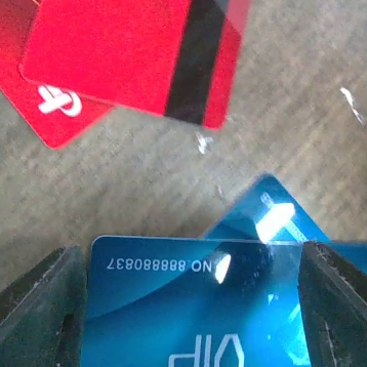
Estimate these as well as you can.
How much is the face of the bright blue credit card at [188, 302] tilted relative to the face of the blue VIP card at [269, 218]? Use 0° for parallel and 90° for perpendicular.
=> 1°.
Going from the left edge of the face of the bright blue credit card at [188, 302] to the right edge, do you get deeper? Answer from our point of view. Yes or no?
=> Yes.
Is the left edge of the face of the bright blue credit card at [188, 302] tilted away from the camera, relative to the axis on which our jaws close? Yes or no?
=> No.
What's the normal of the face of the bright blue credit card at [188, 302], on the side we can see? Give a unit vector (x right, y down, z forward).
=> (0.22, 0.05, -0.97)
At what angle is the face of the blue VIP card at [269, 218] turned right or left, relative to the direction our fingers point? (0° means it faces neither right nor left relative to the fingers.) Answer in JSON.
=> {"direction": "right", "degrees": 17}
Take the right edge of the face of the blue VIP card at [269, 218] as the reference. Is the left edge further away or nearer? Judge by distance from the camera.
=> Nearer.
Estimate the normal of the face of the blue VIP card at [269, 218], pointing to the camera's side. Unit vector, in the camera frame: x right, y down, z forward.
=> (0.22, 0.03, -0.97)
